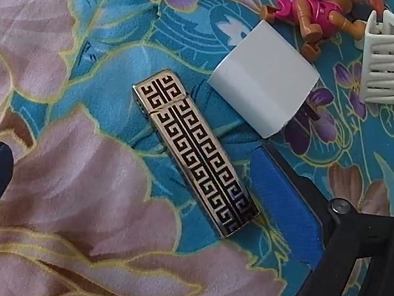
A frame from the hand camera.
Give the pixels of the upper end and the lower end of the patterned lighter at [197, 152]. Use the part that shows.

[153, 74] and [240, 230]

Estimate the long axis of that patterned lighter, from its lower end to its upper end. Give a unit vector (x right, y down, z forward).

x=-0.50, y=-0.87, z=0.01

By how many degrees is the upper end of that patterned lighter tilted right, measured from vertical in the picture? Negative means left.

-29

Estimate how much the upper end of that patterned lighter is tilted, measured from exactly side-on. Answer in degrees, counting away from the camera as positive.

0

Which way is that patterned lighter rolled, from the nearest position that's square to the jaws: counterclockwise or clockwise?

Counterclockwise.

